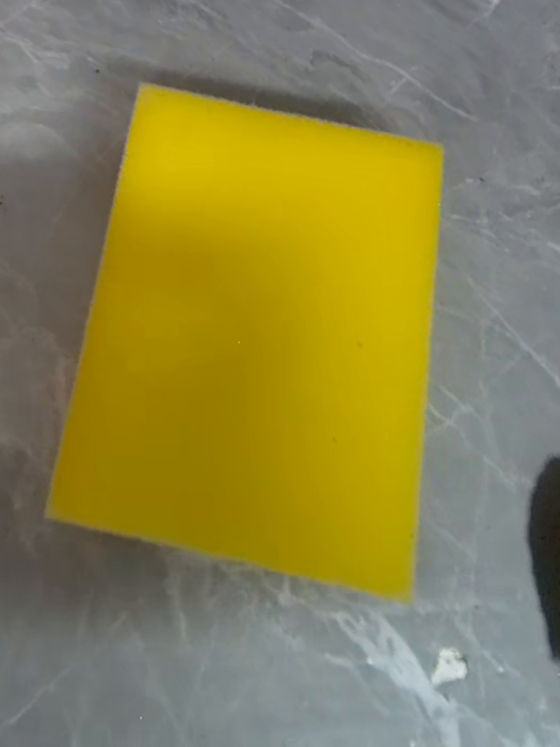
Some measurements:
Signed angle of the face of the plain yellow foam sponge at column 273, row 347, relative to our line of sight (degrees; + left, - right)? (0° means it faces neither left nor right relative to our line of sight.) -8
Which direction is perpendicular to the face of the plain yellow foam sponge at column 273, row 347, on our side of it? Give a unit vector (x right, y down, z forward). [0.14, -0.03, -0.99]
